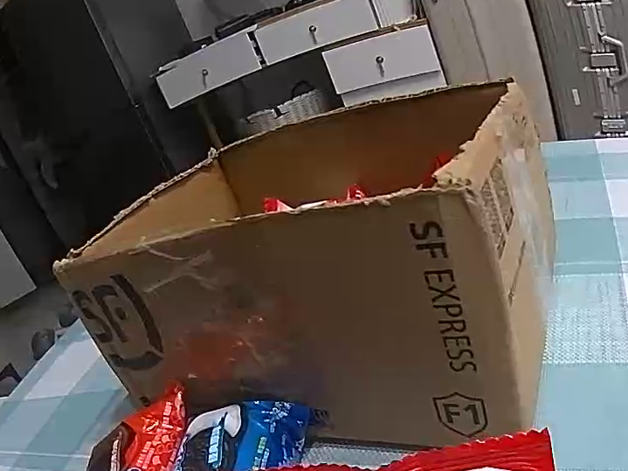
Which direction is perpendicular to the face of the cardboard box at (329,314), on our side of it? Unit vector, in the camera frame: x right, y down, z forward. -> x=-0.44, y=0.47, z=-0.77
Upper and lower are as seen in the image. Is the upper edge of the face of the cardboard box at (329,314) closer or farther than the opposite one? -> closer
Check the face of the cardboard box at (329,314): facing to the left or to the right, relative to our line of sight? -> to the left
